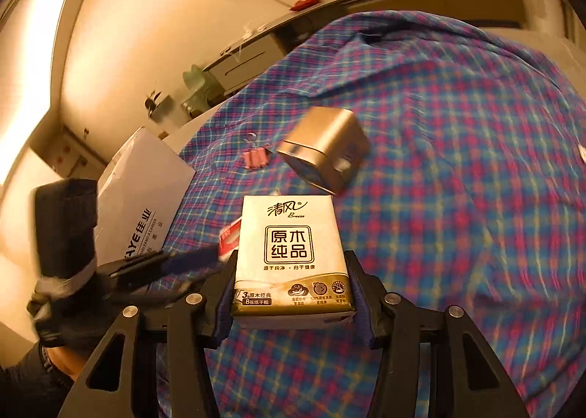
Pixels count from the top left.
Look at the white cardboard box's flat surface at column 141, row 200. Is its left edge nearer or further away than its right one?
nearer
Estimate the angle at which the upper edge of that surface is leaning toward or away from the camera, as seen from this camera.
away by 5°
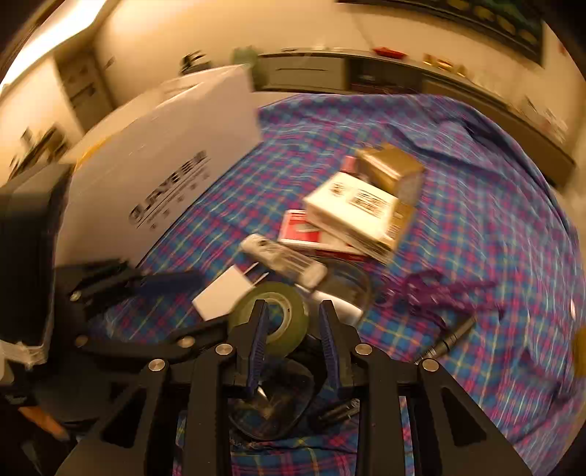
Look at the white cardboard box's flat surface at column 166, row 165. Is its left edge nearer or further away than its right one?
nearer
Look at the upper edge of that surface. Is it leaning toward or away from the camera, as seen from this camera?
toward
